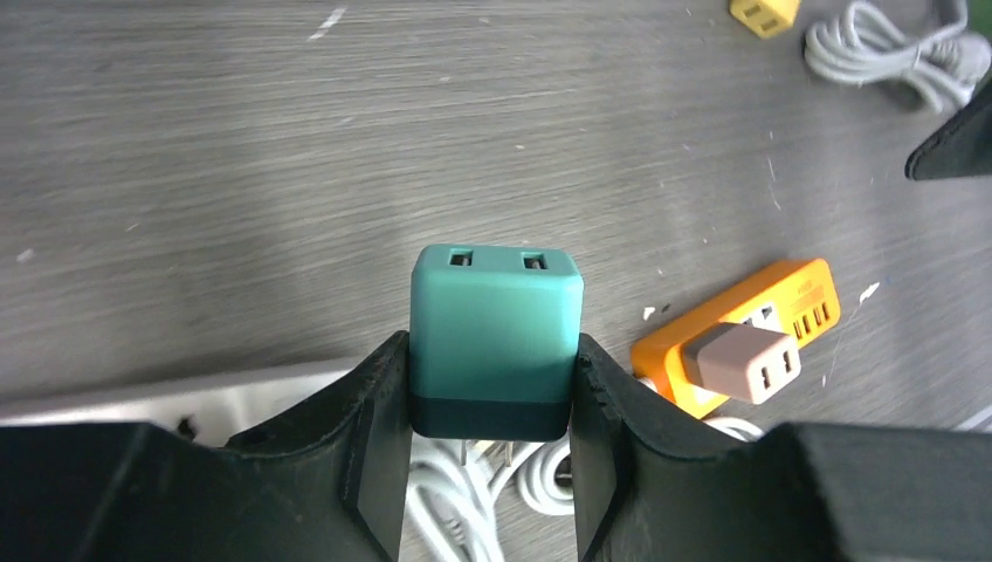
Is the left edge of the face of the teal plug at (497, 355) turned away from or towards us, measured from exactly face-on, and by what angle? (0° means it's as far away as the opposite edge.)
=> Towards by 1 degree
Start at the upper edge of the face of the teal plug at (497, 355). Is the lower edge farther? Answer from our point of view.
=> Yep
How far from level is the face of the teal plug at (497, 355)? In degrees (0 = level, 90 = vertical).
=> 27 degrees
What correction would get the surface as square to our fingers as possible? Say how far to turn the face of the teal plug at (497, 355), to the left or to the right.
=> Turn it left by 1 degree
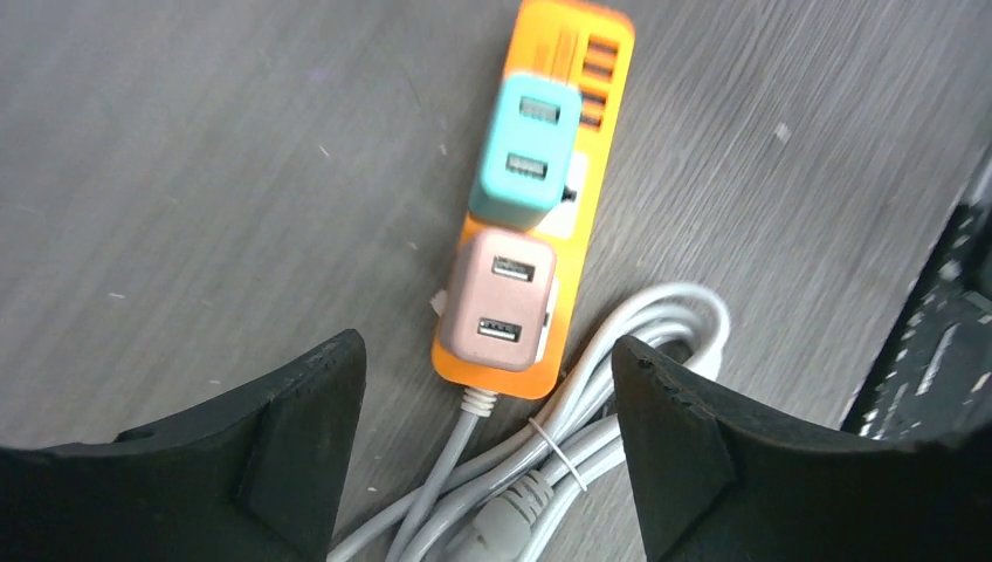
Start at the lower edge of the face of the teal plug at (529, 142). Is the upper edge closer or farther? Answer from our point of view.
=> Farther
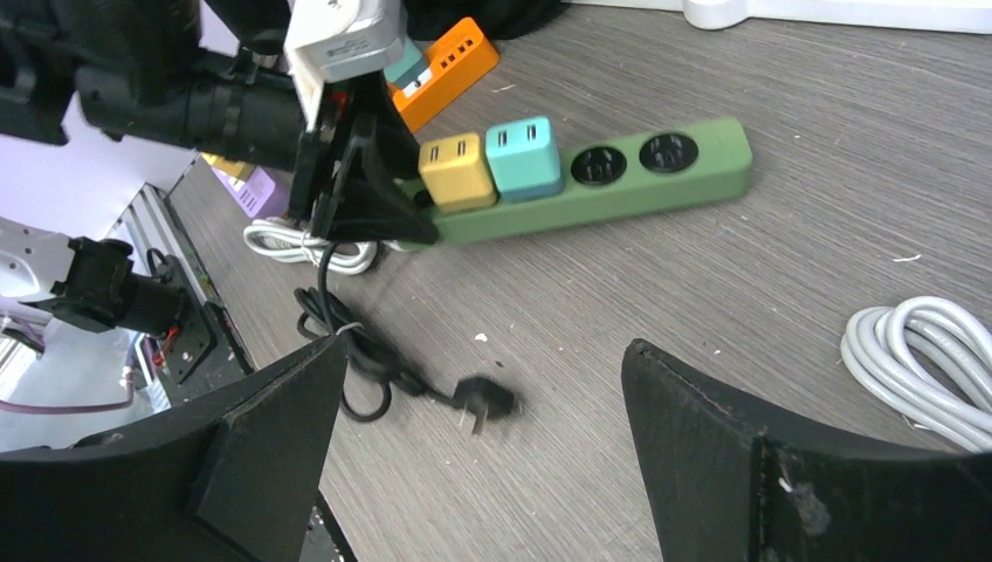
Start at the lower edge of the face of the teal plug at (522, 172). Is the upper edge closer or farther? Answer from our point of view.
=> Closer
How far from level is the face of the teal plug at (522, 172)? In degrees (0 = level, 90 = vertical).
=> 79 degrees
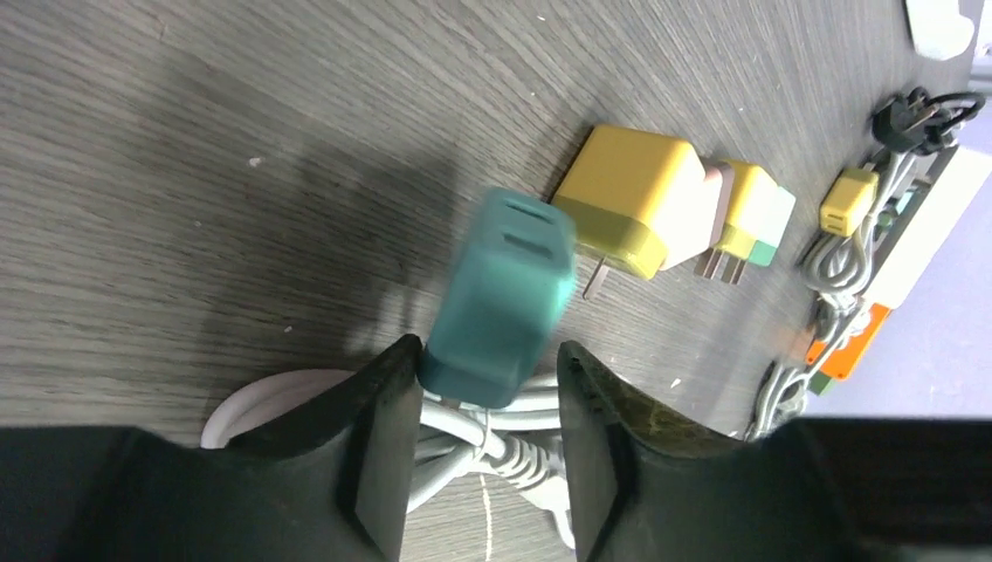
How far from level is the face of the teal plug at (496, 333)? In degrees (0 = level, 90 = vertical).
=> 41 degrees
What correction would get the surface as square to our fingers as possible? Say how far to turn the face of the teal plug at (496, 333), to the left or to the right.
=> 0 degrees
